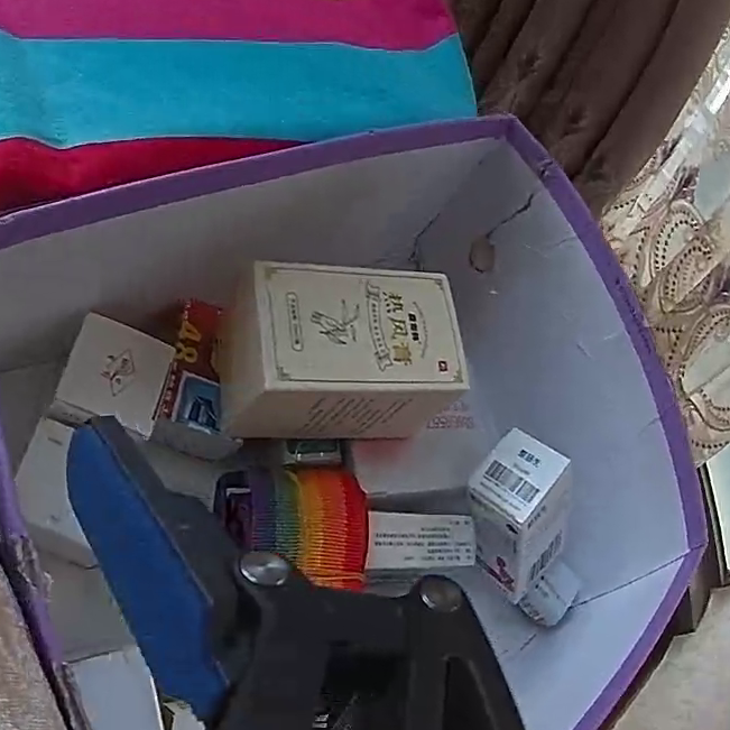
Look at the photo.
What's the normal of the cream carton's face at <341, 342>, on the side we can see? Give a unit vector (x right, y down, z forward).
(0.48, -0.38, -0.79)
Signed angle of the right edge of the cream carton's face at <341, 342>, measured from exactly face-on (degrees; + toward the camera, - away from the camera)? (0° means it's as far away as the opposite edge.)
-30
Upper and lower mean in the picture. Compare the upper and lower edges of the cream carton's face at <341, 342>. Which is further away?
upper
